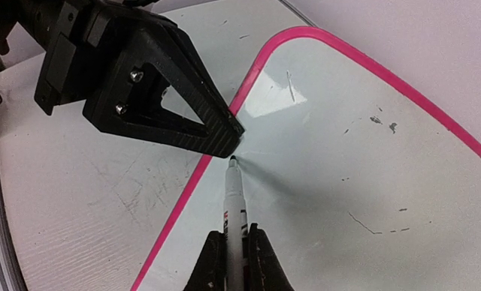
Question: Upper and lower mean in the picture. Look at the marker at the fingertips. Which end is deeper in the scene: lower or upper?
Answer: Upper.

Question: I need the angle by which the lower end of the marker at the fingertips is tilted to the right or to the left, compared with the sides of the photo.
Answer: 2° right.

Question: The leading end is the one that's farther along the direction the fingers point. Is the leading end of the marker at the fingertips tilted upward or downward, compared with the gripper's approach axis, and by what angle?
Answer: 7° down.

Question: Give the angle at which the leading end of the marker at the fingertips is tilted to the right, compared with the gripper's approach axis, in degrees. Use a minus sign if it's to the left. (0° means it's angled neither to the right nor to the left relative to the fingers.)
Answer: -1

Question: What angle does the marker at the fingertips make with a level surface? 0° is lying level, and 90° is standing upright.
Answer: 34°.

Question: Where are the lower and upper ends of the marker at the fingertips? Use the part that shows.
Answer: (x=237, y=290) and (x=232, y=158)

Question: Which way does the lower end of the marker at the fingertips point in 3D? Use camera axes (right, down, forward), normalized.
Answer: [0.04, 0.45, -0.89]

